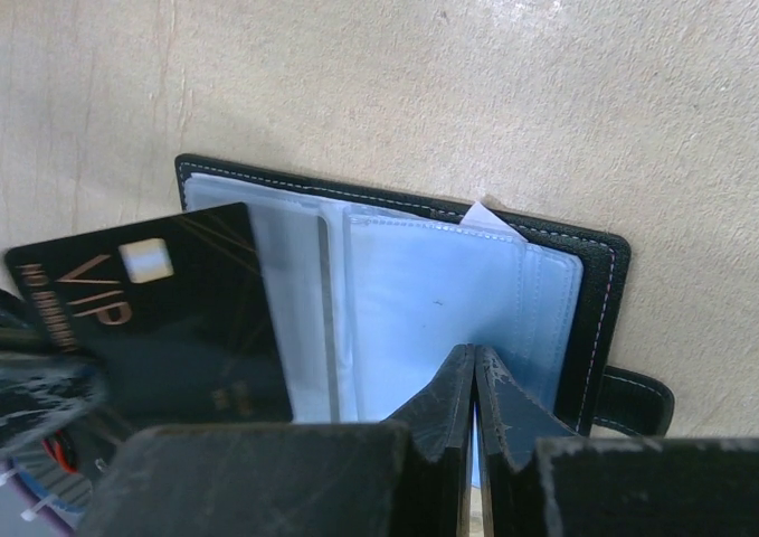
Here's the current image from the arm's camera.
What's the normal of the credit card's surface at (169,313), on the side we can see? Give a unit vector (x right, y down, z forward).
[0.49, 0.26, -0.83]
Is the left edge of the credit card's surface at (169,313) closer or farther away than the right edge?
closer
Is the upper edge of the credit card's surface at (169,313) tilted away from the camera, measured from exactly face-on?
no
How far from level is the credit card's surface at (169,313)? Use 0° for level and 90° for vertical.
62°
